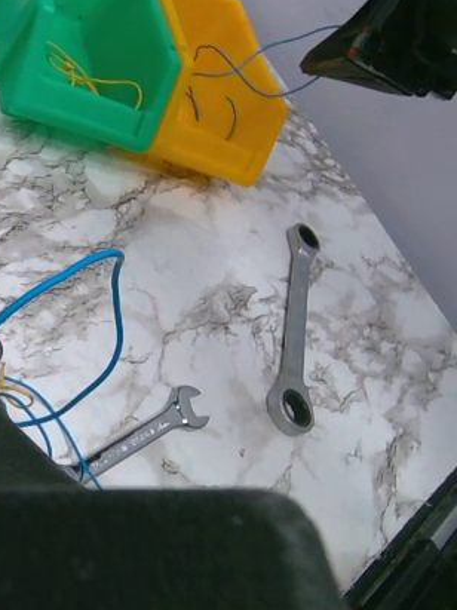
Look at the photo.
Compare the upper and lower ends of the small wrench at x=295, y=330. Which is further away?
upper
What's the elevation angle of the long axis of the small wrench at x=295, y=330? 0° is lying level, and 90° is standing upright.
1 degree
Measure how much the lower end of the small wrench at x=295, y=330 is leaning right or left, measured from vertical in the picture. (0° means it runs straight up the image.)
5 degrees left
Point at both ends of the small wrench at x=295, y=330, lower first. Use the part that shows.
x=285, y=434 and x=304, y=224
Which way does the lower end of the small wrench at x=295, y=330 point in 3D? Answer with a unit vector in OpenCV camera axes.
(-0.12, 0.67, -0.73)
